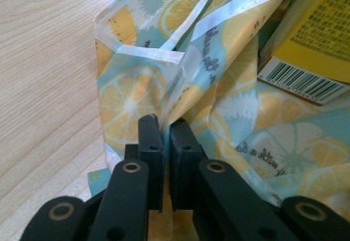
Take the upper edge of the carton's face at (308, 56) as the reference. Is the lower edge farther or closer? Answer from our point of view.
farther
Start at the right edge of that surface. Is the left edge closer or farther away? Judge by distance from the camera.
farther away
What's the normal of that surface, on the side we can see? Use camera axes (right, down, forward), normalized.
x=-0.47, y=0.80, z=-0.37
